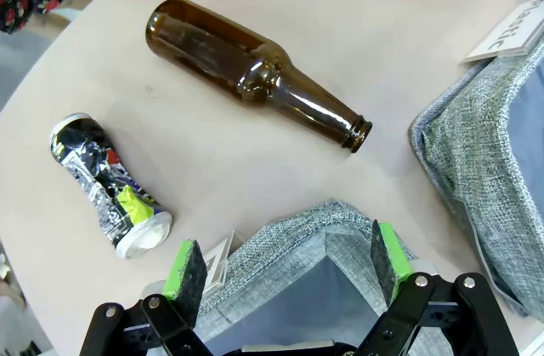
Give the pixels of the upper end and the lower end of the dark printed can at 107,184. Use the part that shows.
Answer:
67,116 and 153,248
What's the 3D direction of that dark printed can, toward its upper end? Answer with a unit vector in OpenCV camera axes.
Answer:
x=-0.67, y=-0.73, z=0.13
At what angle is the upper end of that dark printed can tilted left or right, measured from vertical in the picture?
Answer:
33° left
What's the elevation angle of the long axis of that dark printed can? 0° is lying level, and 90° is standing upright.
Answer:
1°
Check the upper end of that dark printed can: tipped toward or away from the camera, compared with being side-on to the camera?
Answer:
away from the camera
